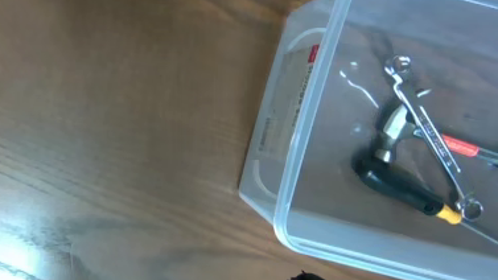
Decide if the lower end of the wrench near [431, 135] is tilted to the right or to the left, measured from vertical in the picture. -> right
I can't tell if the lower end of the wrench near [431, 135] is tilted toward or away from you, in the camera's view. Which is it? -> away
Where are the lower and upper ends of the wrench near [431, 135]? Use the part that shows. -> [481, 218] and [387, 60]
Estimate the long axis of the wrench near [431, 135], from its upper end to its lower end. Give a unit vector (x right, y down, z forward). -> (0.49, 0.82, 0.28)
